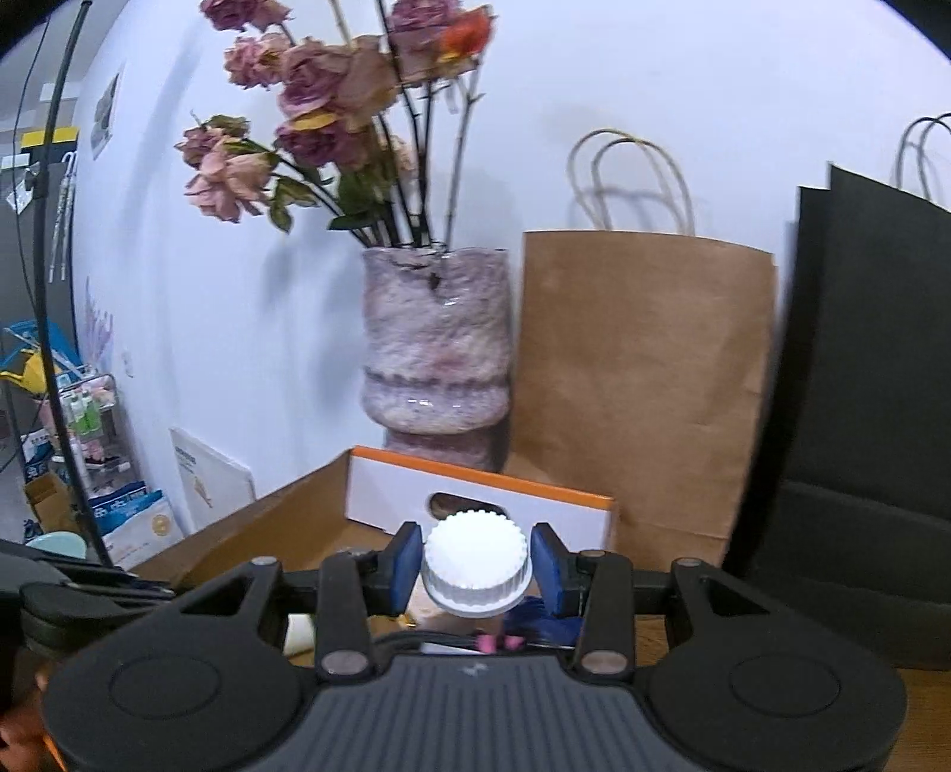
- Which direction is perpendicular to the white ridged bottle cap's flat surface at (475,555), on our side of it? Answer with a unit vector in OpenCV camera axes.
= x=-0.02, y=-0.87, z=-0.50
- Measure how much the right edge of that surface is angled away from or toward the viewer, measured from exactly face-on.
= 1 degree toward the viewer
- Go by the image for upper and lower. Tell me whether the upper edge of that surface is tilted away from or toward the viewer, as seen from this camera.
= Away from the viewer
